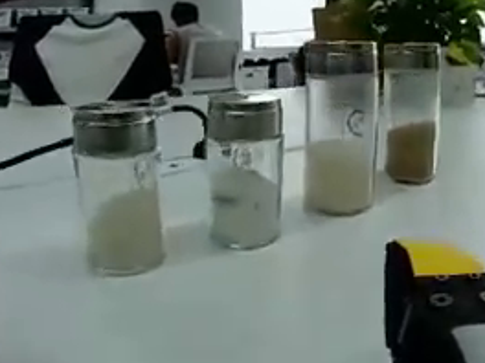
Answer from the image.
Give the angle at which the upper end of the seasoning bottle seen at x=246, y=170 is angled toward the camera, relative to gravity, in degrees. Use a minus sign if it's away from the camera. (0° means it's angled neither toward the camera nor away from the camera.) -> -2
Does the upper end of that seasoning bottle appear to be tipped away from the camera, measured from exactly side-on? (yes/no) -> No.
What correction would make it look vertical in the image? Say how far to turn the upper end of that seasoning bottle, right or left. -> Turn it left by 1°.
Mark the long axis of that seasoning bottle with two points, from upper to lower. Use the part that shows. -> x=246, y=92 and x=244, y=248
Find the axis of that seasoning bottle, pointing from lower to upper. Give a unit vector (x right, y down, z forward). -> [0.01, -0.96, -0.30]
